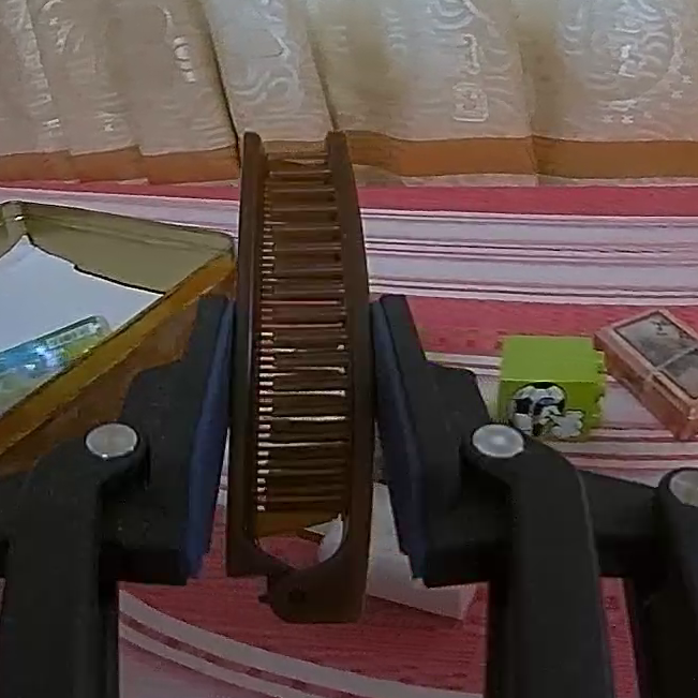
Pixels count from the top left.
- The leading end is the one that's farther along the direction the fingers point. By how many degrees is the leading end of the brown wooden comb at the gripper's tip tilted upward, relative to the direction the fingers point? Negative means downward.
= 32
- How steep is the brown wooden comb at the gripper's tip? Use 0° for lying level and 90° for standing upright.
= 31°
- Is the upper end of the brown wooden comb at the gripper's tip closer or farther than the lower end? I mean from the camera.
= Farther
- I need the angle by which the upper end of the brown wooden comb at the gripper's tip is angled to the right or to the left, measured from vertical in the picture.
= 0°
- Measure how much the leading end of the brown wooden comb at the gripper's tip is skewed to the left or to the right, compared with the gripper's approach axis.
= 1° to the right
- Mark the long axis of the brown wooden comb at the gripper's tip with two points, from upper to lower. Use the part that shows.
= [304, 131] and [300, 623]
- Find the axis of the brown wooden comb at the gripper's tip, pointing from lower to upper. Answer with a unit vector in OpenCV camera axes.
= x=-0.03, y=-0.91, z=0.42
